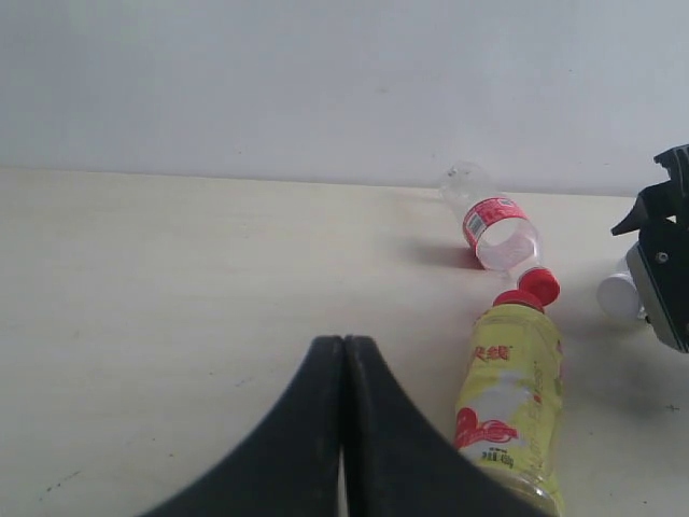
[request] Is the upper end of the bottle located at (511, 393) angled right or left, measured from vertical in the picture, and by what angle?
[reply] 2 deg right
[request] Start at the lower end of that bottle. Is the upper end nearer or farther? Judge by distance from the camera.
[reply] farther
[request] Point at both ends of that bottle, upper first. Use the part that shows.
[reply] (515, 290) and (506, 508)
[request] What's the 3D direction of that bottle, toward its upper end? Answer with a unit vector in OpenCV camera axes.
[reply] (0.29, -0.49, 0.82)
